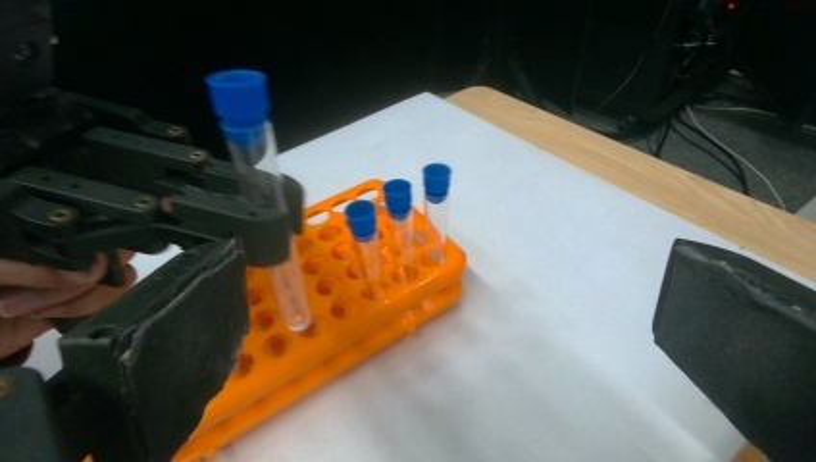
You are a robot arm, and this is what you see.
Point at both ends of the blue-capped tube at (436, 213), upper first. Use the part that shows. (437, 164) and (436, 262)
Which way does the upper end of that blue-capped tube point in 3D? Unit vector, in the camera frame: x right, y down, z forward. (-0.04, -0.68, -0.73)
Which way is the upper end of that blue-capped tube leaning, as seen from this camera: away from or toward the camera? Toward the camera
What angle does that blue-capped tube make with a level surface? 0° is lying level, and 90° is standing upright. 85°
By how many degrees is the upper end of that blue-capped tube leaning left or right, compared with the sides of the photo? 0°
